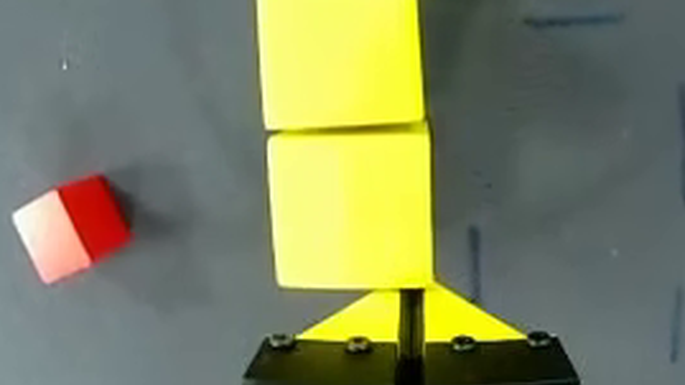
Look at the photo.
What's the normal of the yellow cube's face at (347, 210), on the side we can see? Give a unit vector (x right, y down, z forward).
(-0.13, 0.21, -0.97)
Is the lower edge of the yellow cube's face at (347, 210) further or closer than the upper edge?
further
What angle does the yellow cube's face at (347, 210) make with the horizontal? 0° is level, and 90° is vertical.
1°
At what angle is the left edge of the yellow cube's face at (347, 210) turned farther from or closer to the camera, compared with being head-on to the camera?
7° farther
